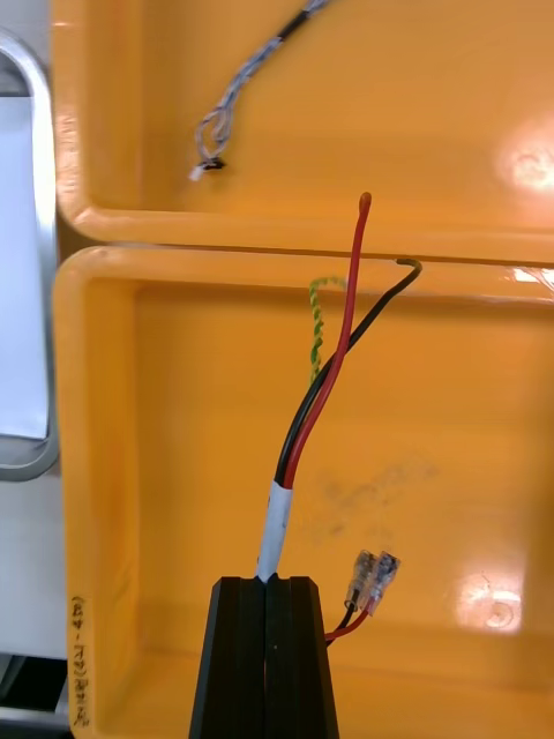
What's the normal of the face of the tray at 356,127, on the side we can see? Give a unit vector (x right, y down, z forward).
[-0.04, 0.19, -0.98]
